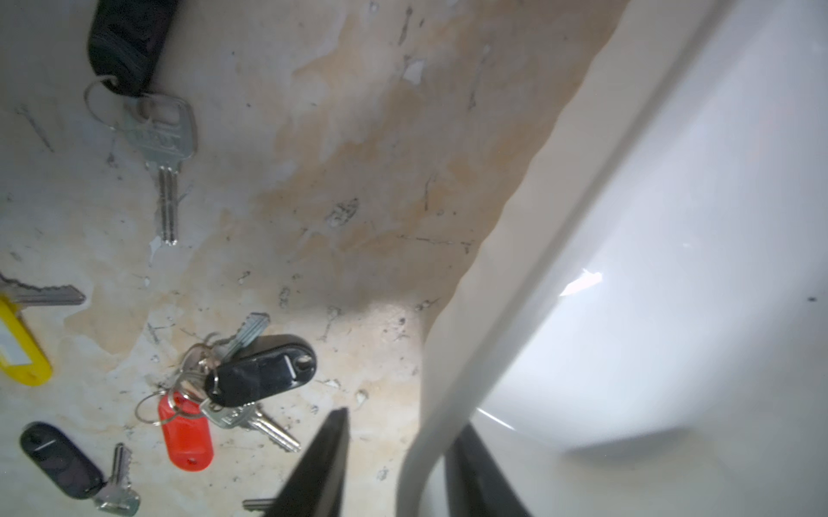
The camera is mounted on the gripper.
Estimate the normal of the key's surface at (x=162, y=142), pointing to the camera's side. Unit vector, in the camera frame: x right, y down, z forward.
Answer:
[-0.03, 0.32, -0.95]
